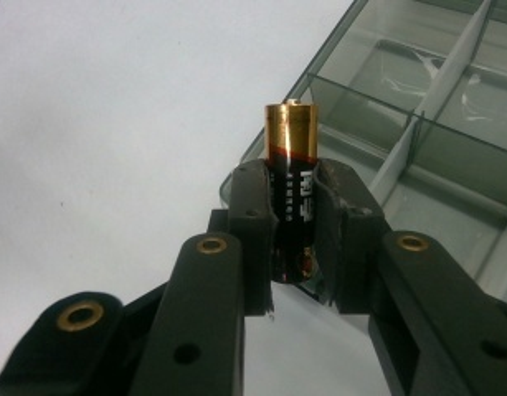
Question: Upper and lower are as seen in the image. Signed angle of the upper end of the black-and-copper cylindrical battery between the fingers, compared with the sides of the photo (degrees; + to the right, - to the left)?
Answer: -2

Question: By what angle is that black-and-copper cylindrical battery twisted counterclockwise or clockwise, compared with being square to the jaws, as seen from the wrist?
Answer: 3 degrees counterclockwise.

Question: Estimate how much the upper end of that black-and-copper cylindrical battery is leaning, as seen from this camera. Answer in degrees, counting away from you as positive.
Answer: -13

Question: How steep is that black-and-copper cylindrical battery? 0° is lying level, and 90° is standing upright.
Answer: 34 degrees.

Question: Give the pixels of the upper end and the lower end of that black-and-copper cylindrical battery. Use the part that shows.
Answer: x=290, y=99 and x=297, y=282

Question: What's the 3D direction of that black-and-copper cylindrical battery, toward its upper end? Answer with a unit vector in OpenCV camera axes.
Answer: [-0.06, -0.97, -0.22]

